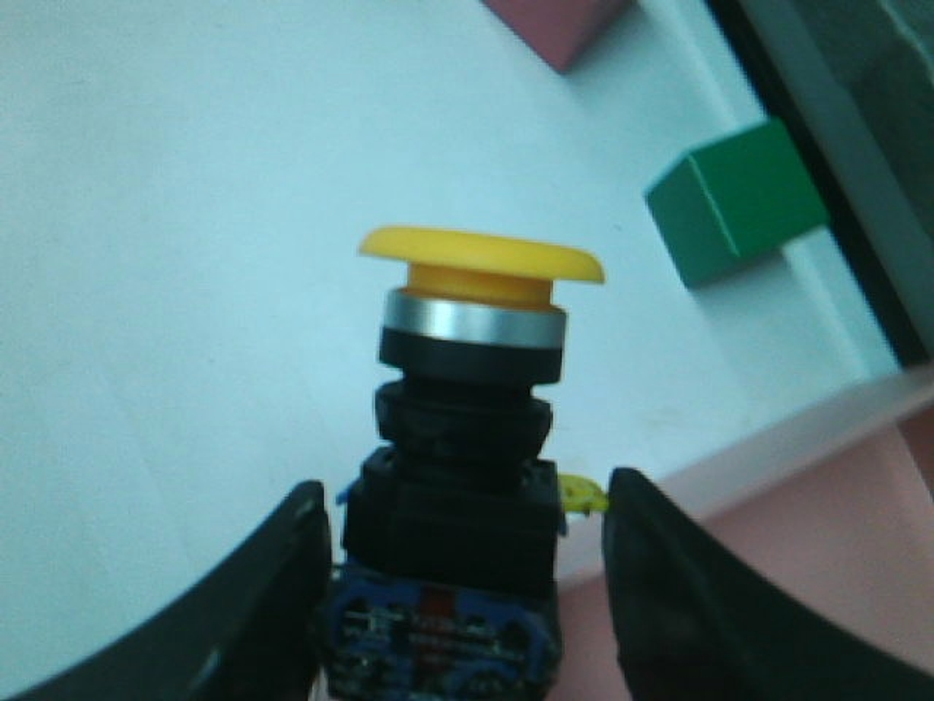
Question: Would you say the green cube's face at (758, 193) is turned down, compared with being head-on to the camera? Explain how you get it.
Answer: Normal (right, down, forward): [0.10, -0.12, -0.99]
Result: no

